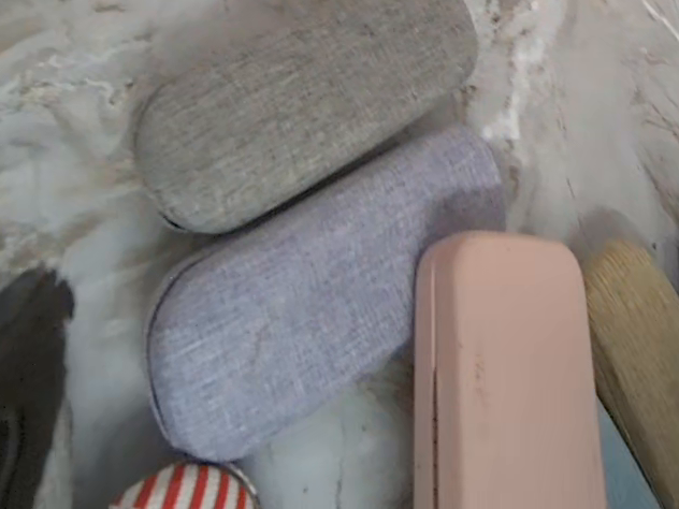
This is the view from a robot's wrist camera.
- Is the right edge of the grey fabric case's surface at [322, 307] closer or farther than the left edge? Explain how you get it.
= Normal (right, down, forward): [0.56, 0.18, -0.81]
Result: Farther.
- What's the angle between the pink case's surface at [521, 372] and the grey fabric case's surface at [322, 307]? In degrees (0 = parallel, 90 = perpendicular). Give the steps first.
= Normal (right, down, forward): [0.51, -0.09, -0.85]
Other normal: [0.56, 0.18, -0.81]
Result: 16°.
